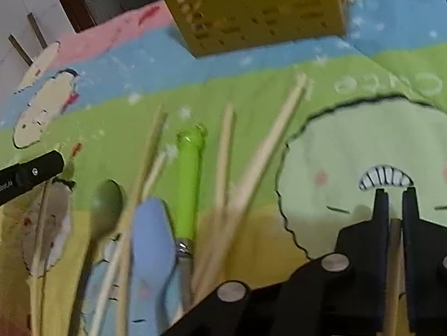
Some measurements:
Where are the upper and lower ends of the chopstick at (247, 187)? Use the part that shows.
(306, 75) and (197, 302)
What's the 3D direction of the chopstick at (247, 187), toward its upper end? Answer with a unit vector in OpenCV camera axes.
[0.47, -0.83, 0.31]
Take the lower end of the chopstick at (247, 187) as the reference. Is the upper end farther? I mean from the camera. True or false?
True
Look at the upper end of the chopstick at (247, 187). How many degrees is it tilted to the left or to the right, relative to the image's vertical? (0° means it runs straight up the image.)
26° right
